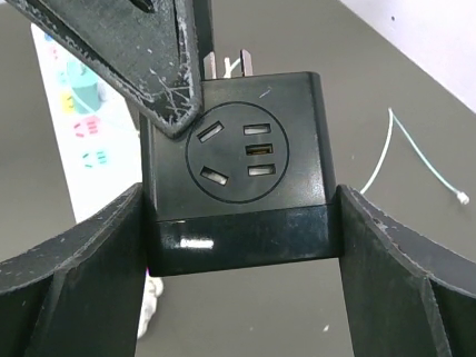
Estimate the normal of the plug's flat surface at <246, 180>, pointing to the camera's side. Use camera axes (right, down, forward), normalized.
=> [0.04, -0.09, -1.00]
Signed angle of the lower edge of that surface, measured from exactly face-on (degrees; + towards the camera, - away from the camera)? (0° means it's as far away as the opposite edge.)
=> 5
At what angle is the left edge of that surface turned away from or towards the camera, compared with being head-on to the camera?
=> 3° towards.
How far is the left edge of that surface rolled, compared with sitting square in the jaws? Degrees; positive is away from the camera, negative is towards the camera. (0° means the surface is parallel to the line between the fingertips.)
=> -4
